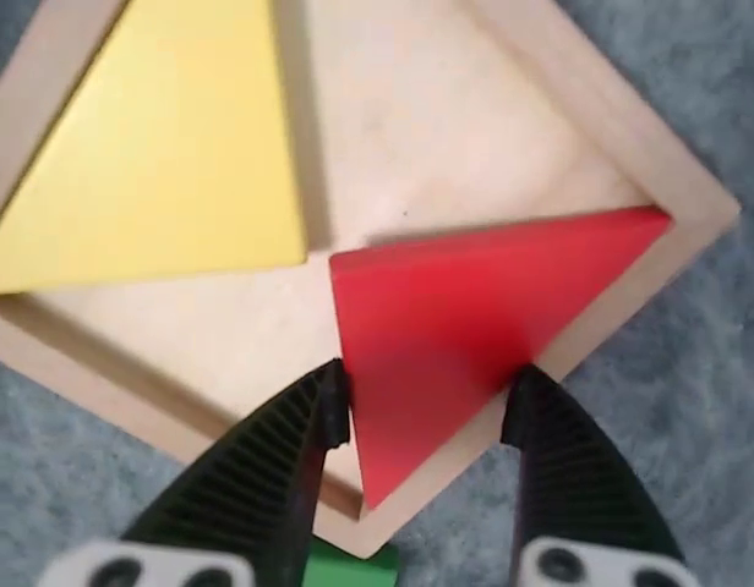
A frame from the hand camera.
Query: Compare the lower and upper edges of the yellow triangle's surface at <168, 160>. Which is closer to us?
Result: Upper.
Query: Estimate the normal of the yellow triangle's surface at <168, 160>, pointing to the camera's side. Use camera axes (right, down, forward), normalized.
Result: [-0.01, 0.42, -0.91]
